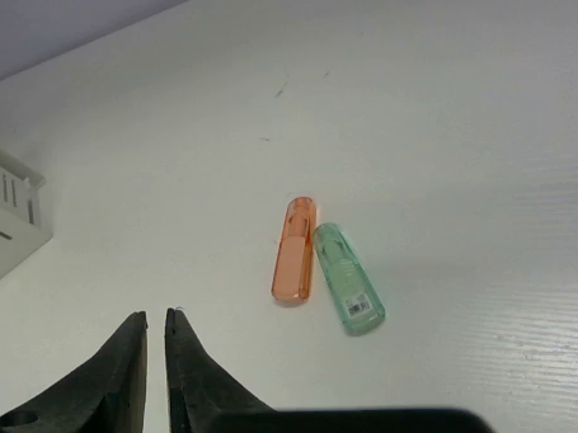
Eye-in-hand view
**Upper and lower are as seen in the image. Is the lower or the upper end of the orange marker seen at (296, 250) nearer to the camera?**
lower

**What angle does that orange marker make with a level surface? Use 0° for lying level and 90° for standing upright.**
0 deg

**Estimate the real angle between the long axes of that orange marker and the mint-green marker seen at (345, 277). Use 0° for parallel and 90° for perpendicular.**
28 deg

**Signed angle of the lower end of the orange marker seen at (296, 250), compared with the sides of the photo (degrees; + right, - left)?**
-8

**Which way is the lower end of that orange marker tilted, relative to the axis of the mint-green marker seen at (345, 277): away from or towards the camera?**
away

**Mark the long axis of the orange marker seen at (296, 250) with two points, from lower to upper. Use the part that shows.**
(288, 302) and (303, 196)

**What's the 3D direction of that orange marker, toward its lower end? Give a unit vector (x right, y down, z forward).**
[-0.12, 0.87, -0.47]

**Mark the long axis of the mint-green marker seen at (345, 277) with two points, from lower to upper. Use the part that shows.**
(371, 330) and (320, 225)

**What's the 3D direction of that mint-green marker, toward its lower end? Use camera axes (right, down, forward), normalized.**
[0.31, 0.71, -0.63]

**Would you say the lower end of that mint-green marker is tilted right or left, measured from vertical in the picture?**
right

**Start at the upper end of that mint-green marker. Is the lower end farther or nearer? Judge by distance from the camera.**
nearer

